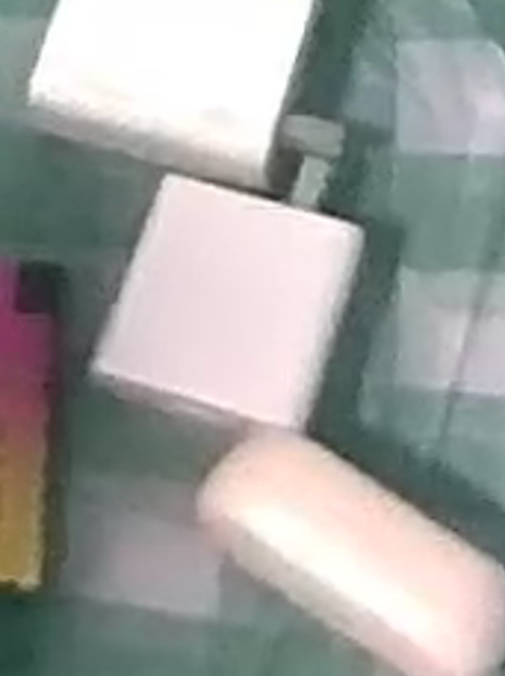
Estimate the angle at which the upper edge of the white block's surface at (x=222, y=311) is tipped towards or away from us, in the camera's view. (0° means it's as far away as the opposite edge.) 15 degrees away from us
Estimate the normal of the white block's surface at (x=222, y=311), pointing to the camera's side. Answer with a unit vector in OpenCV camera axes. [-0.02, -0.24, -0.97]
